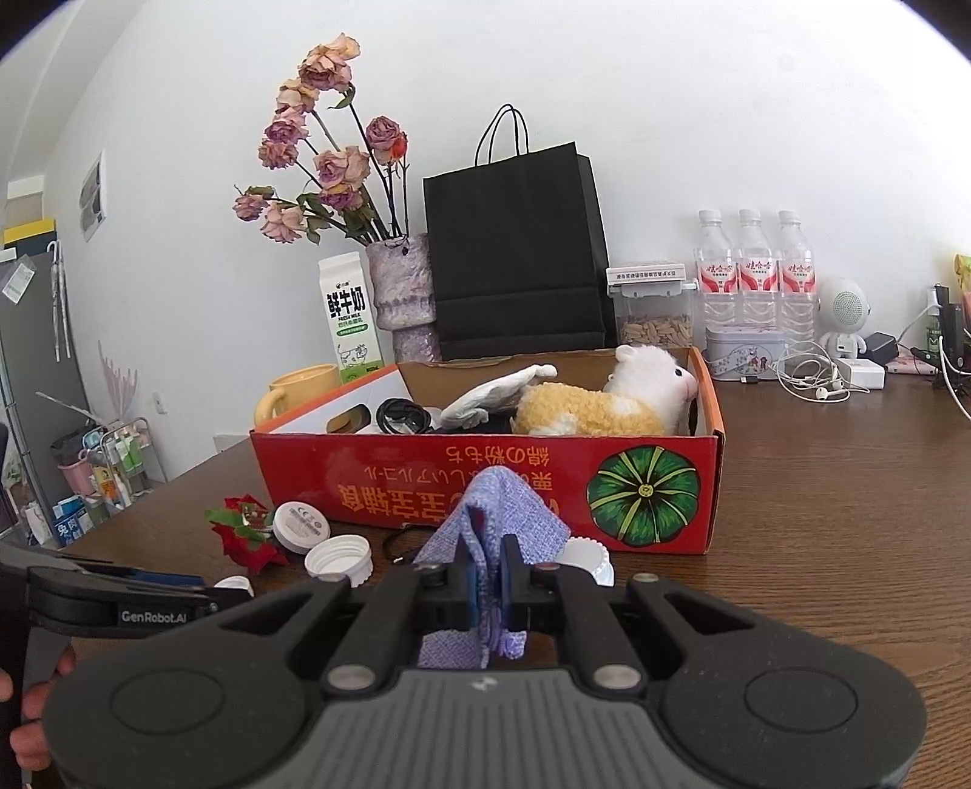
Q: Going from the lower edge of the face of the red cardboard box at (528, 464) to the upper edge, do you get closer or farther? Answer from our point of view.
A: closer
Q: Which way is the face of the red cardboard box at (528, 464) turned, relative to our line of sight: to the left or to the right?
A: left
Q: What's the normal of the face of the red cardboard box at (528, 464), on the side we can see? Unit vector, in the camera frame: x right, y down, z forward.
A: (-0.36, 0.32, -0.88)
